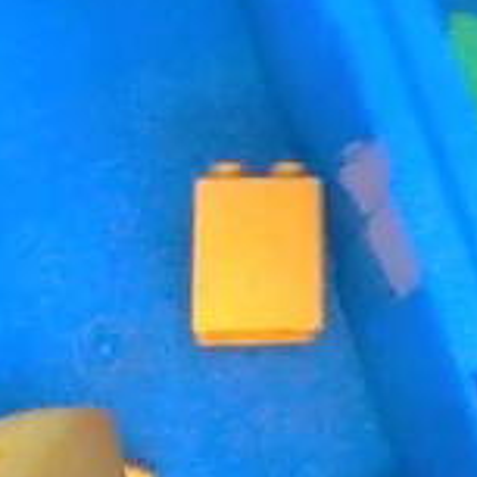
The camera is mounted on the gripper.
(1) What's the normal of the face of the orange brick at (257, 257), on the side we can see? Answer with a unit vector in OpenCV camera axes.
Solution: x=-0.04, y=-0.13, z=-0.99
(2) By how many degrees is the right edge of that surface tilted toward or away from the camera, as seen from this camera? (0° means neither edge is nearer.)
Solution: Toward by 1 degree
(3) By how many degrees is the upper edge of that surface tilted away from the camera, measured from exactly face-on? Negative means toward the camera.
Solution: 6
